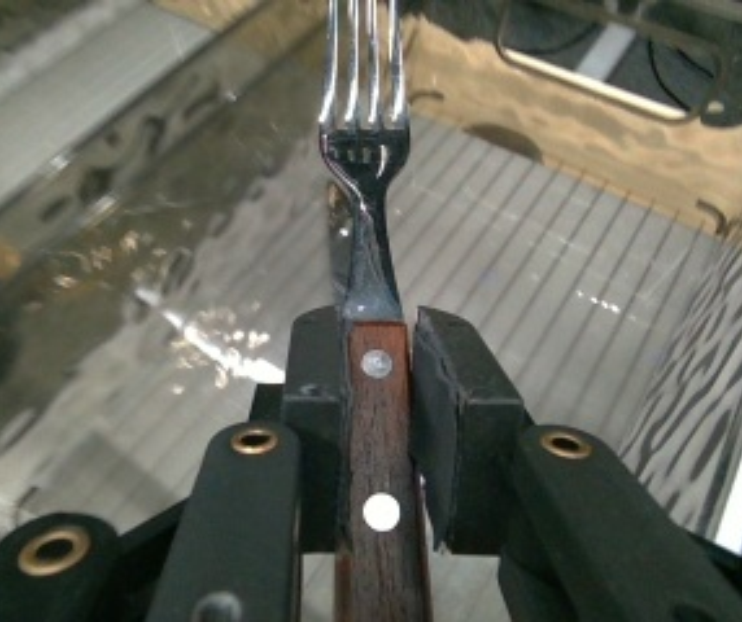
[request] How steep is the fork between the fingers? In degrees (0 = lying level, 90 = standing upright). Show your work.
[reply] Ends: lower <363, 320>; upper <381, 0>
Axis, upper to lower (right, down, forward): [-0.05, 0.94, -0.33]
Up: [0.04, -0.51, -0.86]
Result: 11°
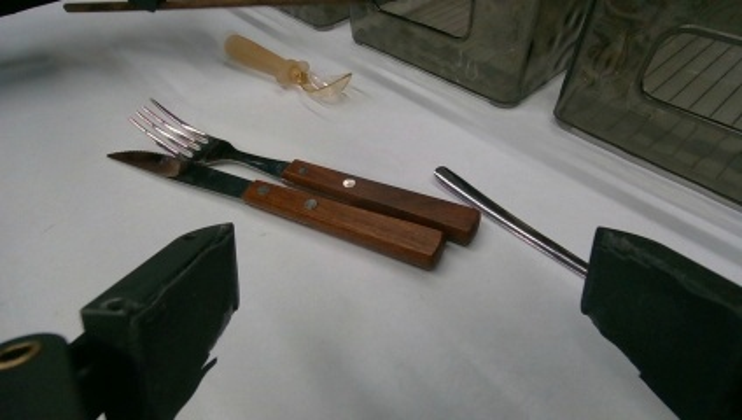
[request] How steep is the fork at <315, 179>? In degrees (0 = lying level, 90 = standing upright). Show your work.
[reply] Ends: left <128, 125>; right <478, 226>
Axis, right to left (right, down, forward): [-0.87, -0.27, 0.41]
Up: [-0.08, -0.66, -0.75]
Result: 3°
